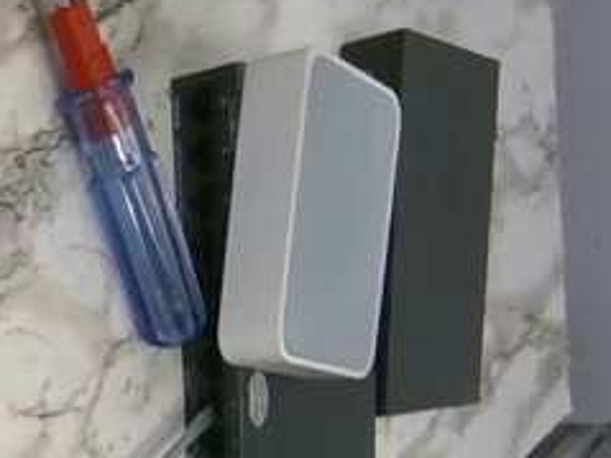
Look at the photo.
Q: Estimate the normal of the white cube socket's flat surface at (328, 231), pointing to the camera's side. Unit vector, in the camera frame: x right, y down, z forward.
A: x=0.88, y=-0.06, z=-0.47
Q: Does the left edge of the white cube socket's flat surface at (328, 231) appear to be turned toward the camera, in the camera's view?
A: yep
